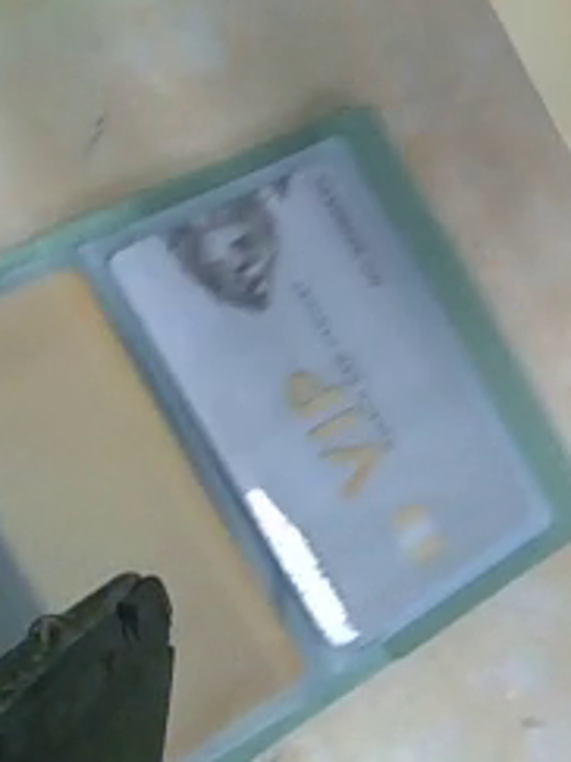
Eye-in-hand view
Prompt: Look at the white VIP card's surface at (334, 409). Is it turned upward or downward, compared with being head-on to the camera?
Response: up

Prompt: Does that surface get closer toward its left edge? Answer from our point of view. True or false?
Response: true

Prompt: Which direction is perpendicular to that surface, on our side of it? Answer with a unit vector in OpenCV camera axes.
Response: x=0.40, y=-0.28, z=-0.87

